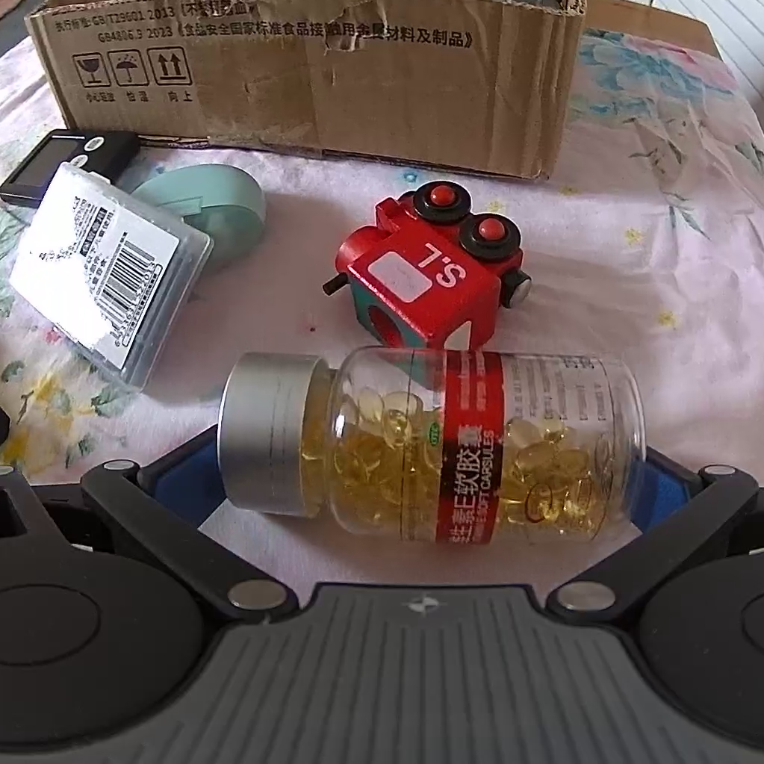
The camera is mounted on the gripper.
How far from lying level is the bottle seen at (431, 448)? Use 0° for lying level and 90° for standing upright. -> 1 degree.
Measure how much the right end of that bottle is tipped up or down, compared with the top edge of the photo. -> Down by 3 degrees.
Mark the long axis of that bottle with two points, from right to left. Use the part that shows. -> (644, 451) and (218, 431)
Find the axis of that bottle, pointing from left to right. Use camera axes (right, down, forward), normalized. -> (0.99, 0.05, -0.11)
